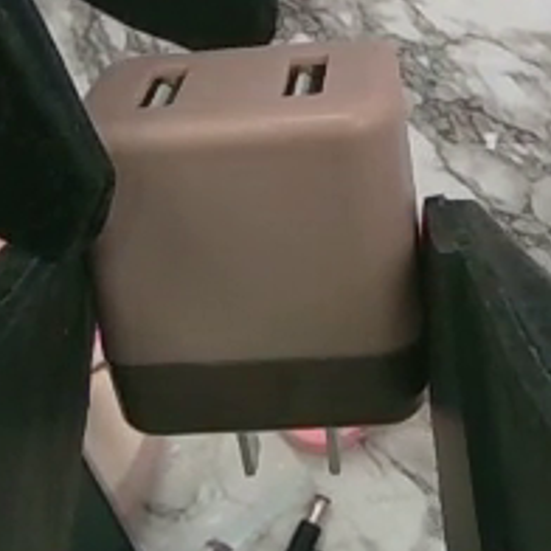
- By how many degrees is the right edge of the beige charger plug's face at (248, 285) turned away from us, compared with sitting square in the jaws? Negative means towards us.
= -3
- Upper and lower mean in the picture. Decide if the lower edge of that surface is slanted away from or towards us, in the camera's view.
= Away from us.
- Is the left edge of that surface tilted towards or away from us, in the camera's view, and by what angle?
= Away from us by 7°.
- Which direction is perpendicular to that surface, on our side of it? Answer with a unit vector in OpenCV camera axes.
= x=-0.09, y=0.51, z=-0.86
